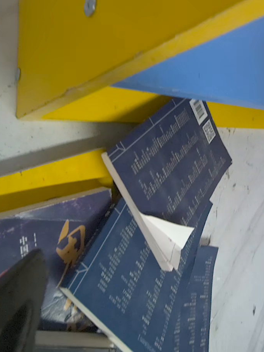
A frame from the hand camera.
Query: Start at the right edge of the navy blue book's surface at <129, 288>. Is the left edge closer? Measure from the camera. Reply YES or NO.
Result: YES
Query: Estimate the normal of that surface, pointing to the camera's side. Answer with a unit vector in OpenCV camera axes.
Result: (0.71, -0.13, -0.69)
